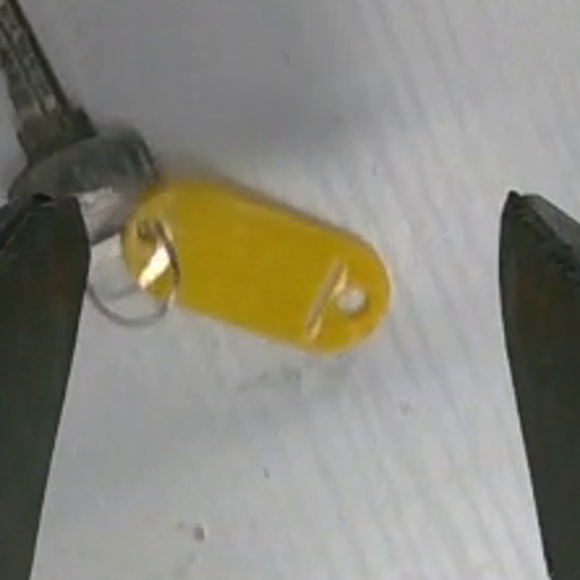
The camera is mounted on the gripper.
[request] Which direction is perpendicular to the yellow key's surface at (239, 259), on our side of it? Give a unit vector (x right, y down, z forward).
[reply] [0.04, 0.38, -0.93]
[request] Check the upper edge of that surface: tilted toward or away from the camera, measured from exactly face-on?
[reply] toward
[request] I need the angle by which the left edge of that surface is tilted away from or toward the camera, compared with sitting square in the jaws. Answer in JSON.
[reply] {"direction": "toward", "degrees": 3}
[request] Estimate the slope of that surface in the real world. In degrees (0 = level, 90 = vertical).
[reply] 3°
